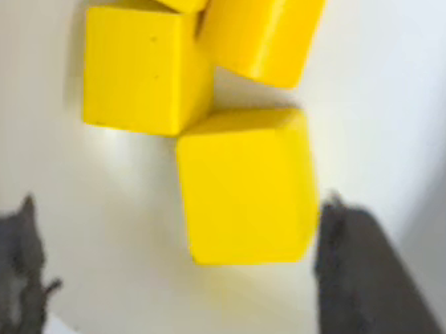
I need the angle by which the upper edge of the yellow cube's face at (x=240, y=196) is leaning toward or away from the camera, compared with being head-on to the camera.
Toward the camera by 13 deg.
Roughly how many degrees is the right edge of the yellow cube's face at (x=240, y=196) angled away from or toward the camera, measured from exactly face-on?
Toward the camera by 14 deg.
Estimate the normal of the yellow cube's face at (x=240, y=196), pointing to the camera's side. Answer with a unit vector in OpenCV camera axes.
(-0.25, 0.20, -0.95)
